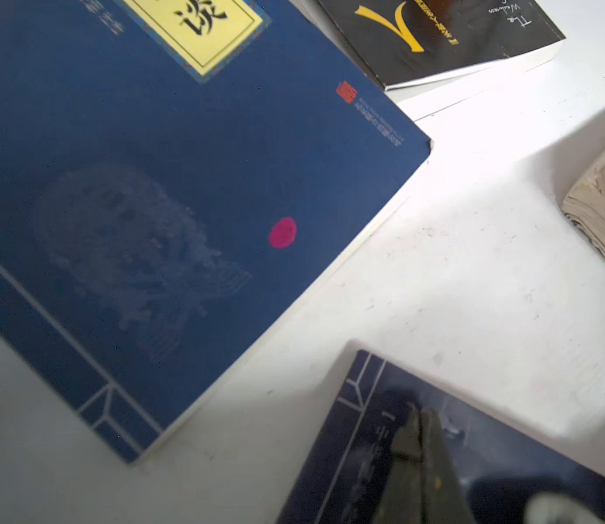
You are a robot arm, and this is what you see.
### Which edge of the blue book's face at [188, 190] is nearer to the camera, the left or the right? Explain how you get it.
Normal (right, down, forward): (-0.16, -0.22, -0.96)
Result: The right edge.

